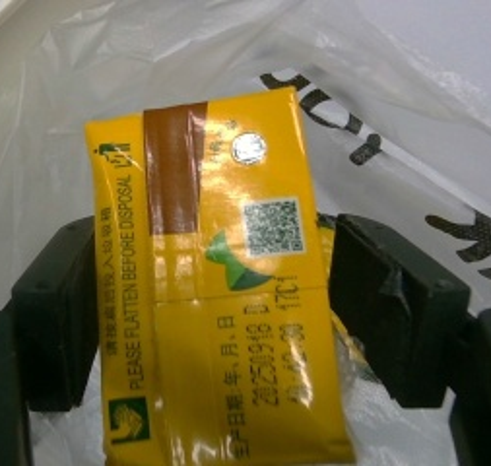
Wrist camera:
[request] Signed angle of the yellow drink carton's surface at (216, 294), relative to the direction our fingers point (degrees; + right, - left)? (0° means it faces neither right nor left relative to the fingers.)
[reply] -6
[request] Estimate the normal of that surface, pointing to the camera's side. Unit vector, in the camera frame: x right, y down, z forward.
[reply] (0.02, -0.20, -0.98)
